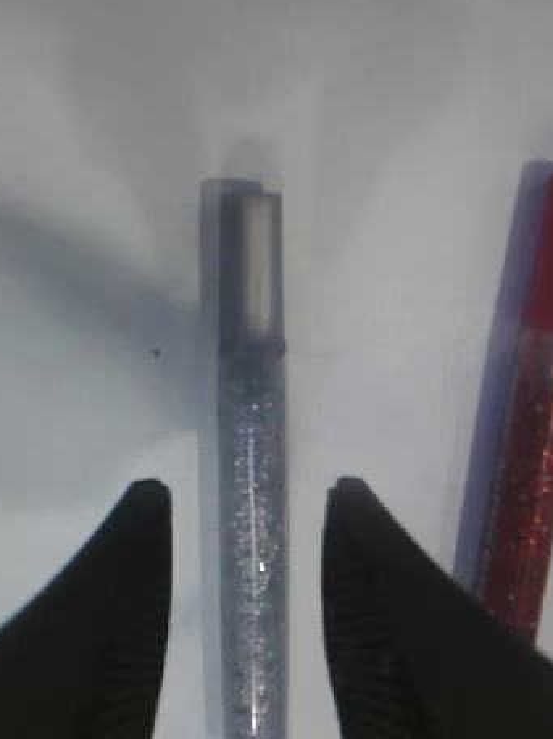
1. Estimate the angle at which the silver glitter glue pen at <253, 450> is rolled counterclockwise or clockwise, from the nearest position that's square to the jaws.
2 degrees counterclockwise
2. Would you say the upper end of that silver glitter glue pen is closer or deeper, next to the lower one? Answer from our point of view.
closer
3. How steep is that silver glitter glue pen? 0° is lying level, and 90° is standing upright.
3 degrees
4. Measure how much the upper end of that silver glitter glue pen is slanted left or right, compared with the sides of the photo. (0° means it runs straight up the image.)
1 degree left
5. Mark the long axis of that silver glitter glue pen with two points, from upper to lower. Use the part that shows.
<248, 194> and <258, 738>
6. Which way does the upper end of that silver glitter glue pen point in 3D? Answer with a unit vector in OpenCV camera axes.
[-0.01, -0.98, -0.18]
